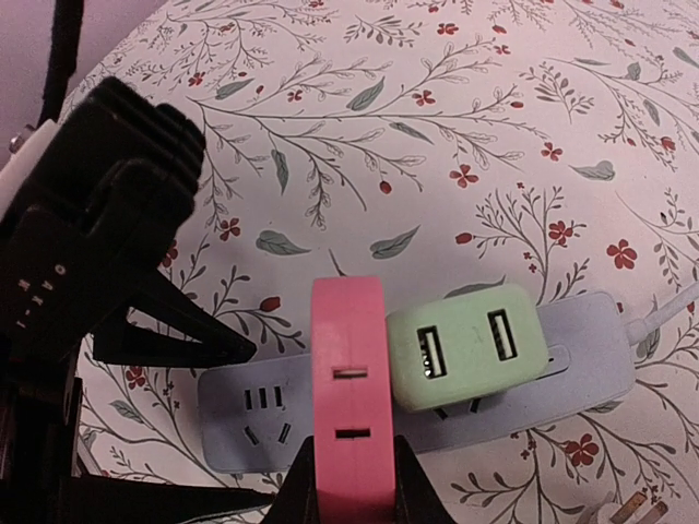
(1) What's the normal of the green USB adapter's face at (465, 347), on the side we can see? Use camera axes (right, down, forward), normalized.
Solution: (-0.11, -0.39, -0.91)
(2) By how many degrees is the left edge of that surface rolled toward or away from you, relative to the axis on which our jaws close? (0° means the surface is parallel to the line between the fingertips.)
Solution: away from me by 5°
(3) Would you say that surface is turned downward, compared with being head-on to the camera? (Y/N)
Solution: N
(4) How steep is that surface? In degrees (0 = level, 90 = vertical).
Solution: 6°
